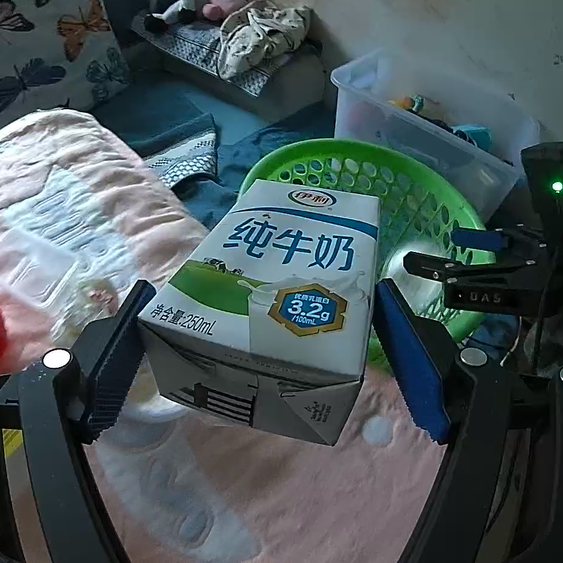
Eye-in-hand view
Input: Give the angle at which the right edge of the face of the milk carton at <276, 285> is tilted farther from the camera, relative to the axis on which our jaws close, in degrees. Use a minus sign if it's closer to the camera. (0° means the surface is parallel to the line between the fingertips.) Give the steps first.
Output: Normal (right, down, forward): (0.06, -0.74, -0.67)
Line between the fingertips: (1.00, 0.00, 0.07)
Result: 1
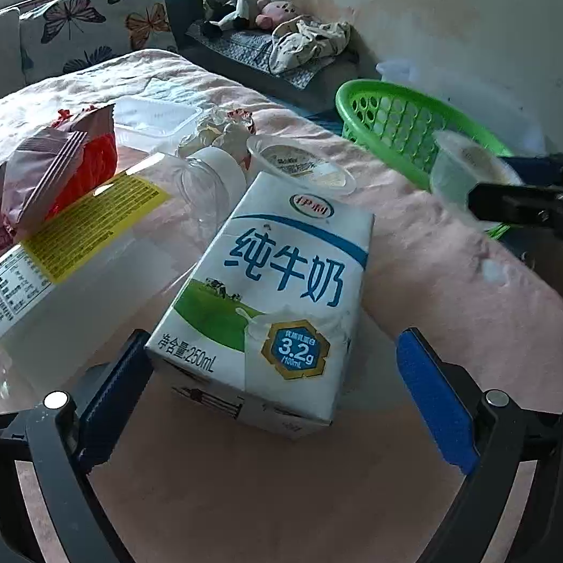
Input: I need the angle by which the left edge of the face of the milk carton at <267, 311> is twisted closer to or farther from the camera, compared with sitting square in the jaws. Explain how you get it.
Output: Normal (right, down, forward): (0.19, -0.56, -0.80)
Line between the fingertips: (1.00, 0.00, 0.04)
Result: 9 degrees closer
